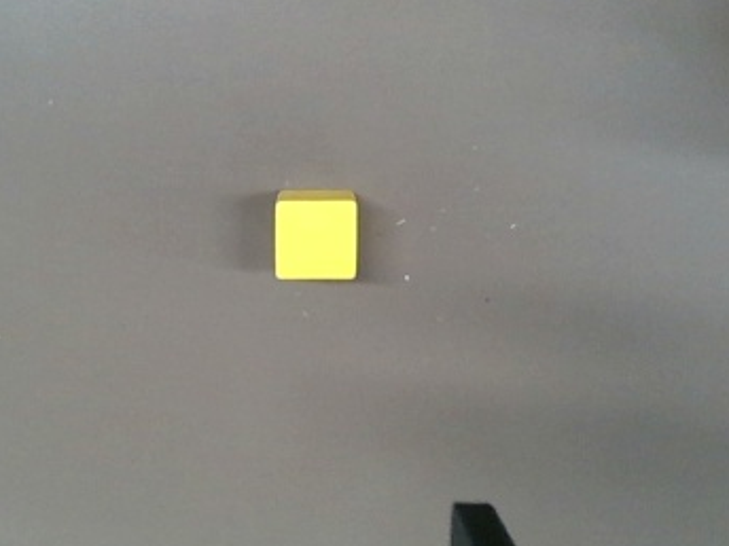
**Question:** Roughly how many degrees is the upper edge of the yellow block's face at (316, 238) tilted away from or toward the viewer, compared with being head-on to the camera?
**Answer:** toward by 7°

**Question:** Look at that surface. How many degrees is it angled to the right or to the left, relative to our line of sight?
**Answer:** 0°

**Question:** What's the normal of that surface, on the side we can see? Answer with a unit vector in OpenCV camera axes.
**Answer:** [0.06, 0.16, -0.99]

